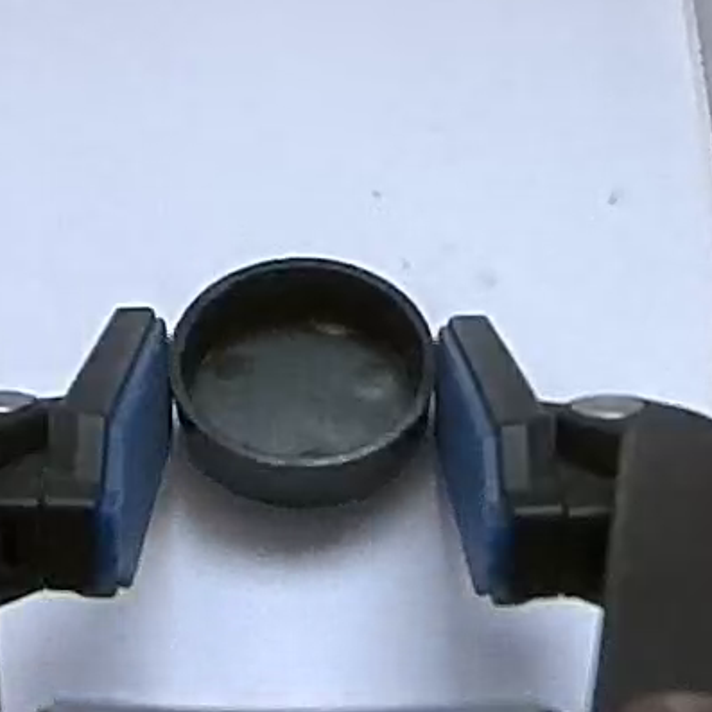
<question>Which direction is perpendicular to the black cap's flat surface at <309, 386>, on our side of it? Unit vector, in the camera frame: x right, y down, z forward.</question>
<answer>[0.03, -0.03, -1.00]</answer>
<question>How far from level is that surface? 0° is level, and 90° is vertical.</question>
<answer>31°</answer>
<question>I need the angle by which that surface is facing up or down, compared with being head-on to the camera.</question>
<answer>0°</answer>
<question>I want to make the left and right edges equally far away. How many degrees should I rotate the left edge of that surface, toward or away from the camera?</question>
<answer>0°</answer>
